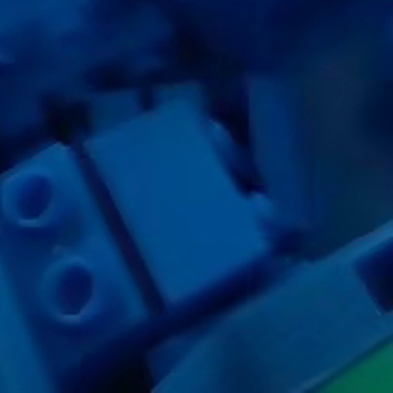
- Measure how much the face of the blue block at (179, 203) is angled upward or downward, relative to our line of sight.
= 34° up
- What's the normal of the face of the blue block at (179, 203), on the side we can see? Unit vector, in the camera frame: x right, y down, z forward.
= (0.10, -0.56, -0.83)
